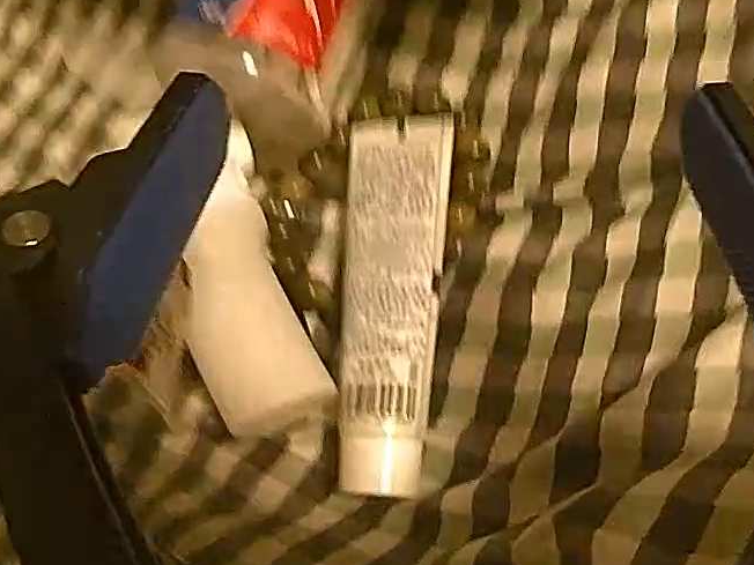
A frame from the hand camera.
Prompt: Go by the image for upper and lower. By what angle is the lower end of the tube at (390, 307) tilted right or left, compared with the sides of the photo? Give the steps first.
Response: Ends: lower (376, 497); upper (406, 114)
Result: Left by 4°

